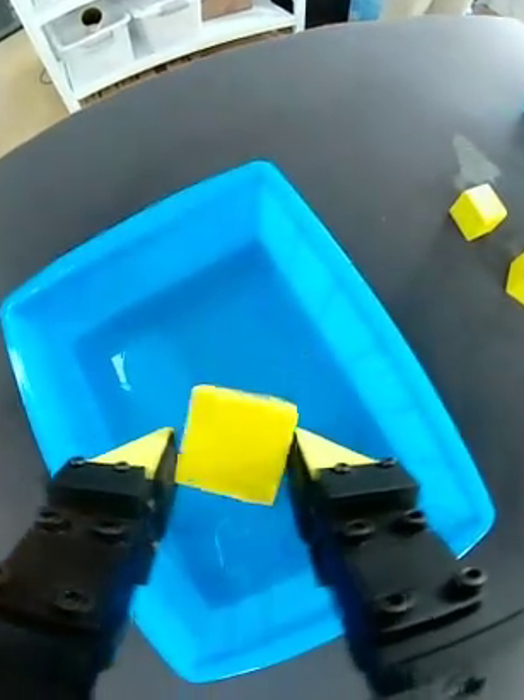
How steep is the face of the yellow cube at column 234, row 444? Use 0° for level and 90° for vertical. 12 degrees
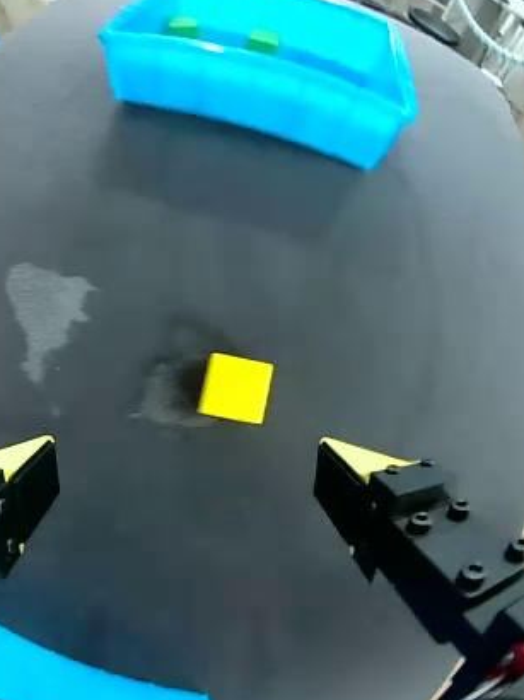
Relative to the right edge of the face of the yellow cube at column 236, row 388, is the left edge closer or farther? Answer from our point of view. Closer
